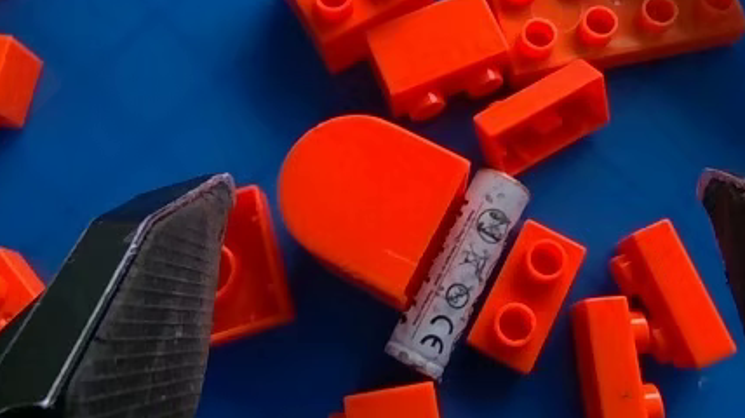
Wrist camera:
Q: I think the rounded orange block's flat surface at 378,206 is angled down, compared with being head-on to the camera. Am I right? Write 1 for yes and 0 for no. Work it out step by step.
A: Normal (right, down, forward): (0.00, -0.18, -0.98)
Result: 0
